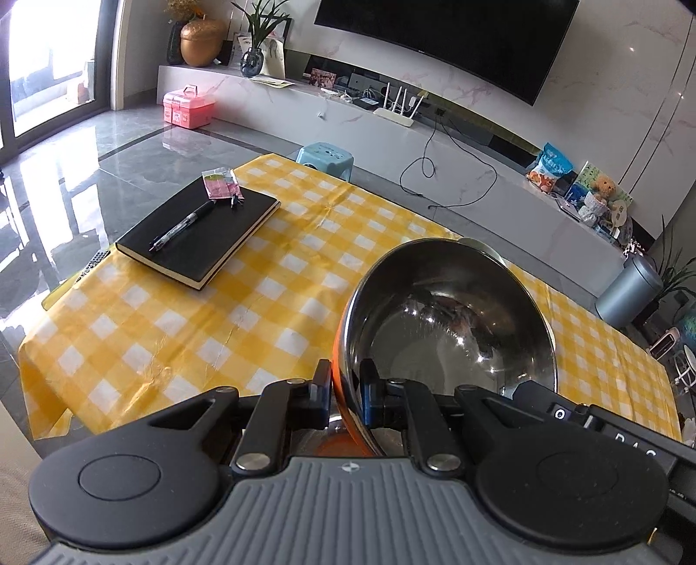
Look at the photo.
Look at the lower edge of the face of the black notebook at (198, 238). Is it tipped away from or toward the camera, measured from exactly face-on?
toward

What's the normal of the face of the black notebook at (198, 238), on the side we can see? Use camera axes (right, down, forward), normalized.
[0.29, -0.67, -0.69]

